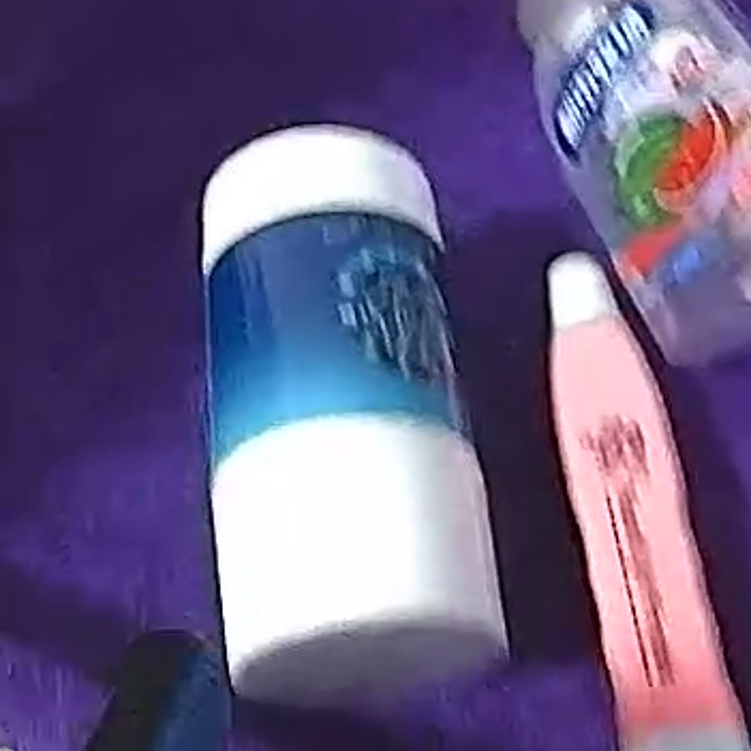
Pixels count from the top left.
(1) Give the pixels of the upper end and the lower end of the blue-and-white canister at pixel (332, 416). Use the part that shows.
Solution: (289, 130) and (383, 702)
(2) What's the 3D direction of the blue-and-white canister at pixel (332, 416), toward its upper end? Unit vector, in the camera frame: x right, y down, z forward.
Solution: x=-0.16, y=-0.85, z=0.50
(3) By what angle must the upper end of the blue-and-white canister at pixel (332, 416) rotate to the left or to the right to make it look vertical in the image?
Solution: Turn it 9 deg right.
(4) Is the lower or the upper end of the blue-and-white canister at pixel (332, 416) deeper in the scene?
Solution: Upper.
